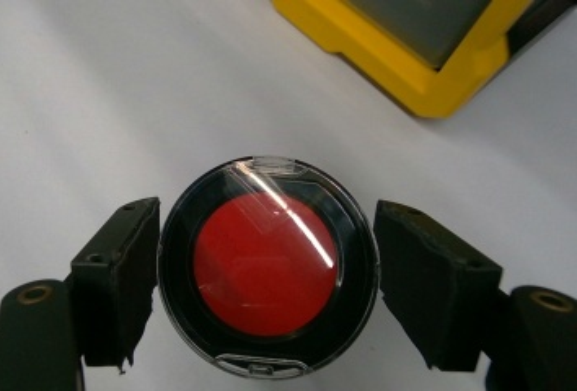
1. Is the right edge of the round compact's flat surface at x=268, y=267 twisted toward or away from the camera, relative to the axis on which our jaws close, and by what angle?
Toward by 2 degrees
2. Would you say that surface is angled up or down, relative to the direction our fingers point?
Up
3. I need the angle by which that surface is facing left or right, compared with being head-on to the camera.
Right by 5 degrees
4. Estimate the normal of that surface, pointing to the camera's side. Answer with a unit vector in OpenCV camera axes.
[0.13, -0.27, -0.95]
